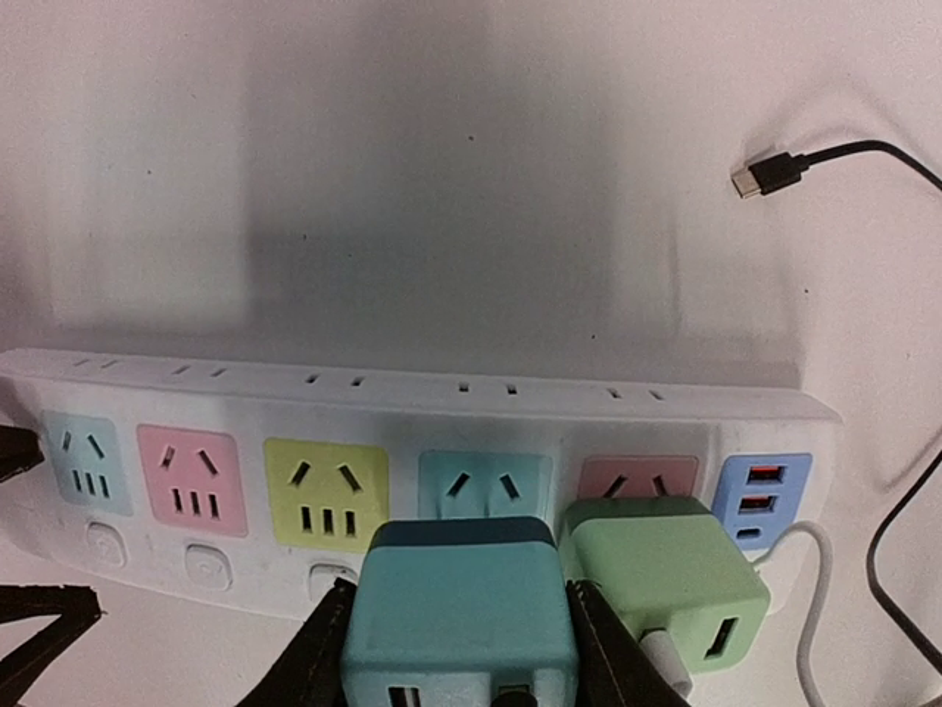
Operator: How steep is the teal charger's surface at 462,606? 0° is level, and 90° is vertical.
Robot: 85°
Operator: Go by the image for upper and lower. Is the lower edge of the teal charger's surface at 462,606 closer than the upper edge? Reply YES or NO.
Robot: YES
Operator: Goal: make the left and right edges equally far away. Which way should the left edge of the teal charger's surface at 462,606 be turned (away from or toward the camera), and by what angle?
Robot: turn it toward the camera by 1°
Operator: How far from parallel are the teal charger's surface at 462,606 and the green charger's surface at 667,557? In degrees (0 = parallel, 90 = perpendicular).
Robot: 5°
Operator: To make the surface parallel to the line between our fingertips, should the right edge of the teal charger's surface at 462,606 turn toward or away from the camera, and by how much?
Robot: 0°
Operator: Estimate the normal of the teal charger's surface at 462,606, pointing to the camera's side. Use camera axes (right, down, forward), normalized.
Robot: x=-0.01, y=-0.95, z=-0.33
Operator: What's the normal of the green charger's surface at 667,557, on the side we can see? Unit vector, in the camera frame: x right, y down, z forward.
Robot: x=0.04, y=-0.96, z=-0.26
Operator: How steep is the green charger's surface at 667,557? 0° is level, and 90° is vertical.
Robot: 88°
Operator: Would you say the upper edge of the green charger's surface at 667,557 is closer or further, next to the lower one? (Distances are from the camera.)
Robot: further
